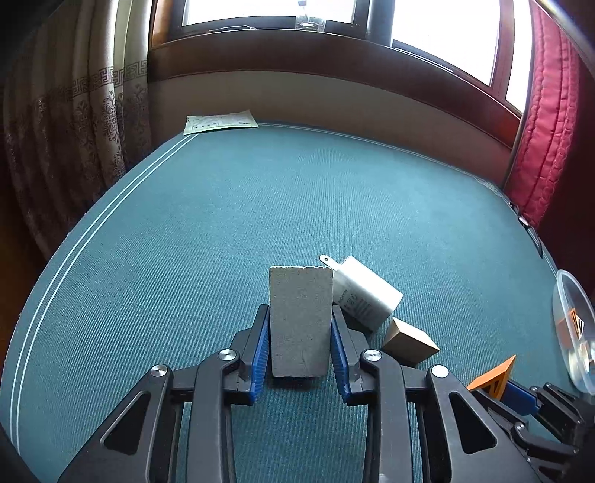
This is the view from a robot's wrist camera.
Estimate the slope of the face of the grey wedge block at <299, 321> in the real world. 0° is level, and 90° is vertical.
45 degrees
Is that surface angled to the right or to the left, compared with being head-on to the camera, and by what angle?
0 degrees
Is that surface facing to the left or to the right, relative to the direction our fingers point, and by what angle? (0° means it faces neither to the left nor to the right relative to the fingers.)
1 degree to the left
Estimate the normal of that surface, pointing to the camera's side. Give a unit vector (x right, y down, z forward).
(-0.01, -0.02, -1.00)
